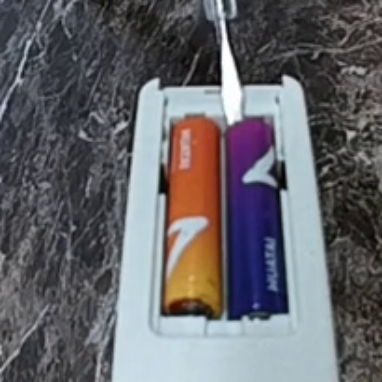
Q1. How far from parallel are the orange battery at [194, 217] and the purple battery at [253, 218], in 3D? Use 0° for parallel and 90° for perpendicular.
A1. 1 deg

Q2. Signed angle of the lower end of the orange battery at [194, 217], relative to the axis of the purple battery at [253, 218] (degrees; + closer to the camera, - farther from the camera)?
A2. 0

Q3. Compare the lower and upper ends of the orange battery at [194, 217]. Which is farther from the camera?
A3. upper

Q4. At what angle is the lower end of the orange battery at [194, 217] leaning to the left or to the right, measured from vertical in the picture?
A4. 3 deg left

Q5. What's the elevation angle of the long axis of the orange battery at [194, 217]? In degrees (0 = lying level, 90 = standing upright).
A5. 9 deg

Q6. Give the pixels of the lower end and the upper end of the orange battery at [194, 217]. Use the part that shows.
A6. [190, 316] and [199, 118]

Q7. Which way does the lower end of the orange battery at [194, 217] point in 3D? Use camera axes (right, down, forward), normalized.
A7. (-0.04, 0.77, -0.64)

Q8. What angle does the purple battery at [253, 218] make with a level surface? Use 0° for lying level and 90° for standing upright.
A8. 8 deg

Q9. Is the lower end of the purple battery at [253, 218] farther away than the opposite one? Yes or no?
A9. no

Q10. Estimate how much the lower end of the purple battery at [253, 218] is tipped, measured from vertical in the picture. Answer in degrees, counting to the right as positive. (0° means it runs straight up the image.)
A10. 3

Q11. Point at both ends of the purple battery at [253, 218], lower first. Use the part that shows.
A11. [258, 316] and [248, 120]

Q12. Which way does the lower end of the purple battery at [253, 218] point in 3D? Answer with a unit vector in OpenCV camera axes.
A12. (-0.02, 0.77, -0.64)

